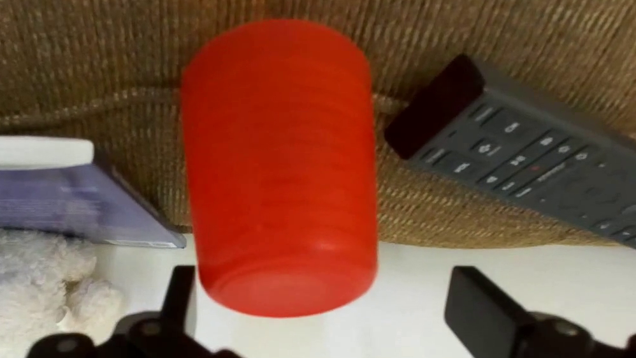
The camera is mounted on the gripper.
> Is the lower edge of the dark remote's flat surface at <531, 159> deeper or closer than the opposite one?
deeper
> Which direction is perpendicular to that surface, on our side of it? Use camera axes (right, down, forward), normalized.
(0.03, 0.77, -0.64)
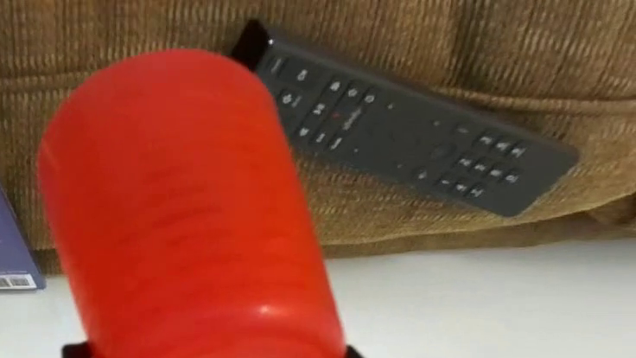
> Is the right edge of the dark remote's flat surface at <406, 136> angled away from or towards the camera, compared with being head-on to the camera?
away
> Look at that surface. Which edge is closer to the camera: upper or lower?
upper
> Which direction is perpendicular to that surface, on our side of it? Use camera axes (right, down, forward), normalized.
(0.19, 0.63, -0.76)
